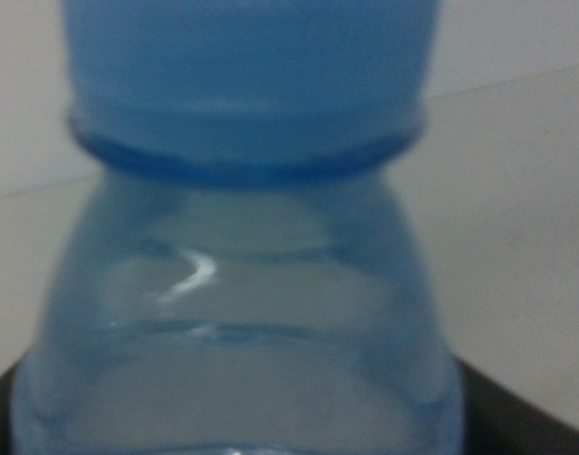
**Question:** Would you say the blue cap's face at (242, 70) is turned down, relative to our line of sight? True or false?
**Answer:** true

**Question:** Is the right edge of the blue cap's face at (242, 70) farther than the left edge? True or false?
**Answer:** true

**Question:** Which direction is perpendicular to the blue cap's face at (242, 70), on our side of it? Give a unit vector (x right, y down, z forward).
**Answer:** (0.50, 0.49, -0.71)

